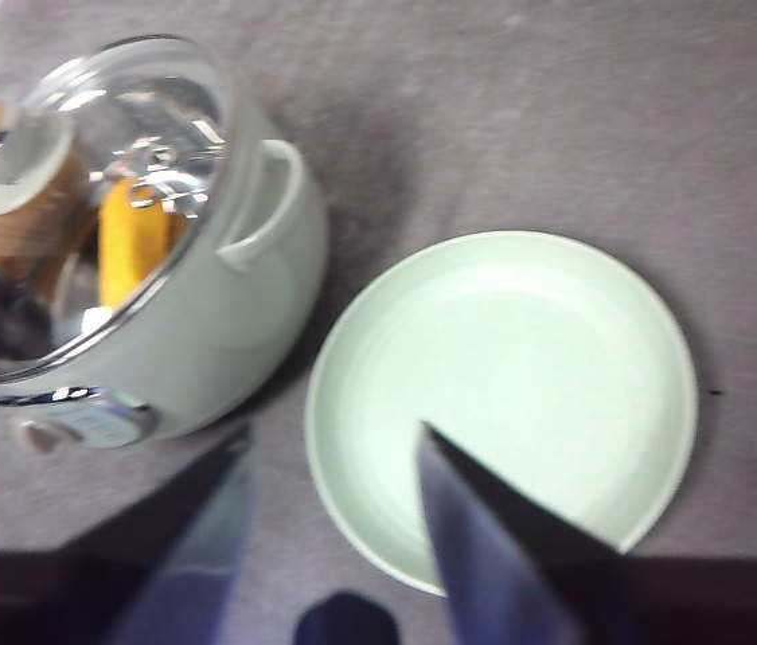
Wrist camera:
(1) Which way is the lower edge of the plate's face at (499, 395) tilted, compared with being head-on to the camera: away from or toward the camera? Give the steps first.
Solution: Normal (right, down, forward): x=-0.37, y=-0.38, z=-0.85
Result: toward
